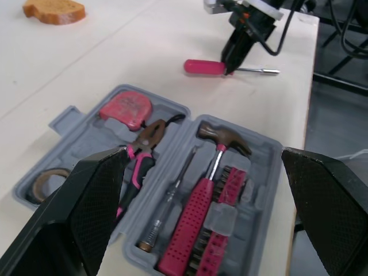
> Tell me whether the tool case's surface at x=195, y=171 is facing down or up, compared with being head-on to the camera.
up
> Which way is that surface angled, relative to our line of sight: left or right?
right
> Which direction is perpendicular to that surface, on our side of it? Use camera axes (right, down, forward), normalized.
x=0.11, y=-0.56, z=-0.82
